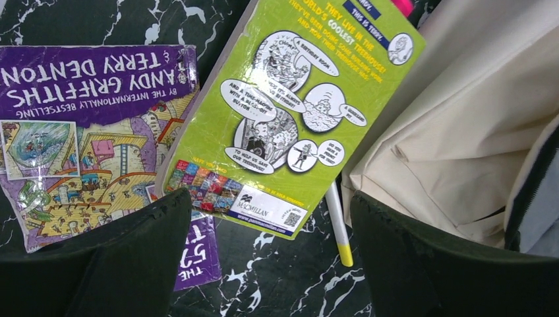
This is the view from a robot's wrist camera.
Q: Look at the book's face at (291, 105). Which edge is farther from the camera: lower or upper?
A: the lower edge
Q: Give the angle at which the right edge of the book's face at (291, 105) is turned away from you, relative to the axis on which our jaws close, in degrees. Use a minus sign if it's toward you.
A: 22
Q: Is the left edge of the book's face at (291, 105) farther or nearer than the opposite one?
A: nearer
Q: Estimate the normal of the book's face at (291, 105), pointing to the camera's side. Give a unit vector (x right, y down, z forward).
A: (0.39, 0.36, -0.85)
